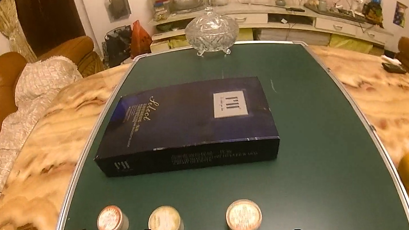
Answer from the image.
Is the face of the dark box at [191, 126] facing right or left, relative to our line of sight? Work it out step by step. Normal (right, down, forward): x=-0.14, y=-0.76, z=-0.63
Result: left
